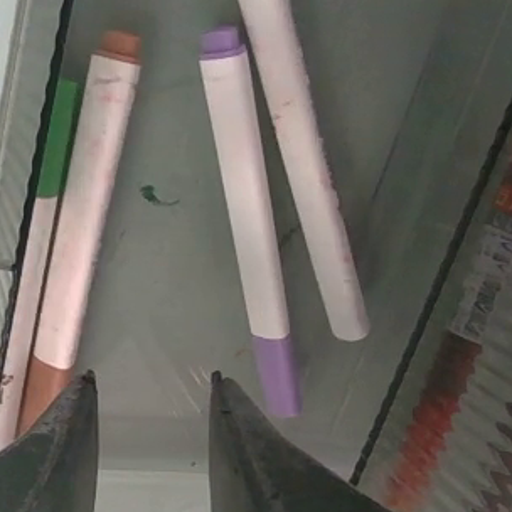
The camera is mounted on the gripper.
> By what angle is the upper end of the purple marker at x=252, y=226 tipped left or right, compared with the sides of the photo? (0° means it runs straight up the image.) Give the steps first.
Ends: upper x=216, y=28; lower x=286, y=417
Result: Left by 10°
